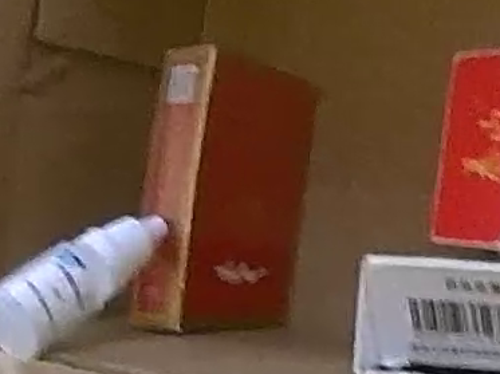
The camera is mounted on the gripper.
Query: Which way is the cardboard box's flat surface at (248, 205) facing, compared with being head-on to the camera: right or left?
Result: Right.
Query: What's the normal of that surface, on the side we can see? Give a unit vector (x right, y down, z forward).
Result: x=0.58, y=-0.08, z=-0.81
